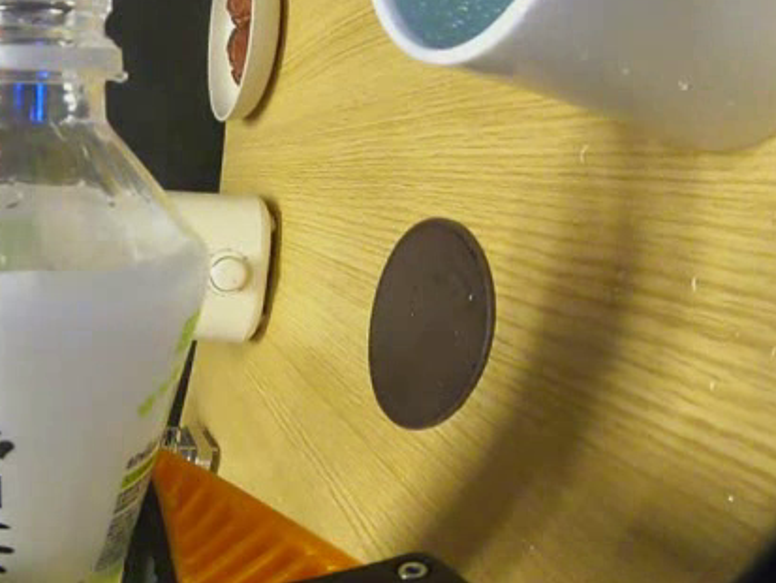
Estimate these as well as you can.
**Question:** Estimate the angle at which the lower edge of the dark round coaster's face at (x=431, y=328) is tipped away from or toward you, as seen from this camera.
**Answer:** 5 deg toward

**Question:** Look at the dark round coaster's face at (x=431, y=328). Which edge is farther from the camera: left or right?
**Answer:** Left

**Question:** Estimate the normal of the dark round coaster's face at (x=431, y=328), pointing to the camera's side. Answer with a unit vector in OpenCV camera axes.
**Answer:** x=-0.88, y=-0.07, z=-0.47

